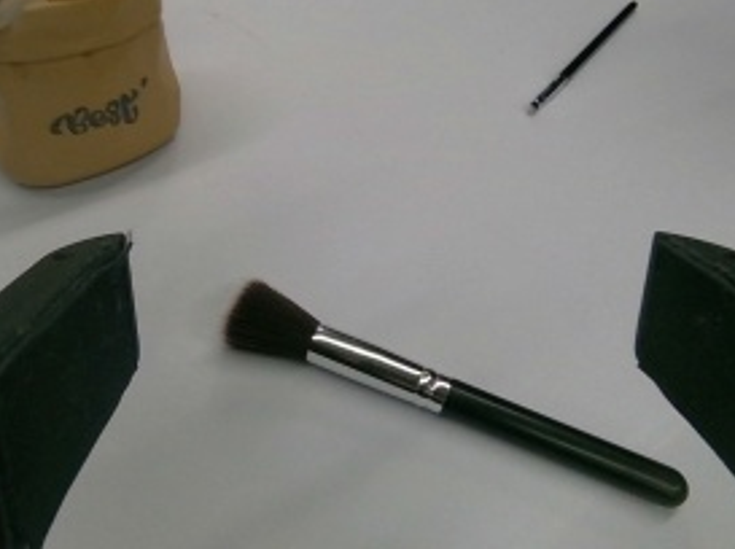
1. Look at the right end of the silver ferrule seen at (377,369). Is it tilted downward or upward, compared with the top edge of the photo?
downward
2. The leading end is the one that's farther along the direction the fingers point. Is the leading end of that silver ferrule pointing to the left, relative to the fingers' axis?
yes
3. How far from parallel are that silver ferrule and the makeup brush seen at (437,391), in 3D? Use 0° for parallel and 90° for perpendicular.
1°
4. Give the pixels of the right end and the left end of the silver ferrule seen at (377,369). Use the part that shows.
(446,396) and (310,342)
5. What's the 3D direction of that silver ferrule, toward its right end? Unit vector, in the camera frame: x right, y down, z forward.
(0.94, 0.35, -0.07)
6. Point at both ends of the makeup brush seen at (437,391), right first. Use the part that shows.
(686,492) and (232,308)
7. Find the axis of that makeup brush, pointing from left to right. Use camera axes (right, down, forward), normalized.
(0.93, 0.35, -0.09)
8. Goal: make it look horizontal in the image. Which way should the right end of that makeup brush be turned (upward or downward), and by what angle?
turn it 22° upward
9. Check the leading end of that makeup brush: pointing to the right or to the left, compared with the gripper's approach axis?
to the left
